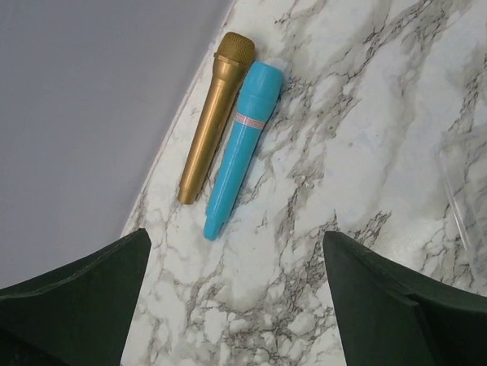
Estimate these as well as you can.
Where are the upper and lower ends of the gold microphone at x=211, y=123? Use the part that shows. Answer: x=242, y=35 and x=184, y=203
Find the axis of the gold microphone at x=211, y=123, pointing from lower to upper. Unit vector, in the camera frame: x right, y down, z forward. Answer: [0.36, -0.86, -0.36]
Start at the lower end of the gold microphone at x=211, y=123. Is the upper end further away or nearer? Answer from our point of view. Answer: Nearer.
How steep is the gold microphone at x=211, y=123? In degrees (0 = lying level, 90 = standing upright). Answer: 4 degrees.
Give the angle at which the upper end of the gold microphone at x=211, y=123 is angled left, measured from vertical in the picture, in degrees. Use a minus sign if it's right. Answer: -19
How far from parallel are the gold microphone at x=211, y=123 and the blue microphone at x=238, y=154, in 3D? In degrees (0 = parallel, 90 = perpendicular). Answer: 5 degrees.
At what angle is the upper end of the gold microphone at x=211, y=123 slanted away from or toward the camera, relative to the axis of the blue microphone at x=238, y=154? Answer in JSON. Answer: {"direction": "toward", "degrees": 4}
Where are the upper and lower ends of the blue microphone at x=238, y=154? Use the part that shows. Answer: x=269, y=65 and x=208, y=239
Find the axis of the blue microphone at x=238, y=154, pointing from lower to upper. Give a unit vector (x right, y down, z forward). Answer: [0.33, -0.90, -0.30]
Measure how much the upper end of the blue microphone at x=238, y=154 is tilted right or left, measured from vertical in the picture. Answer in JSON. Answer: {"direction": "right", "degrees": 19}
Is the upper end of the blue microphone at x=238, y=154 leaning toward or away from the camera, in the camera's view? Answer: Toward.
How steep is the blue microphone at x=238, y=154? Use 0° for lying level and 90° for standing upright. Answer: 3 degrees.
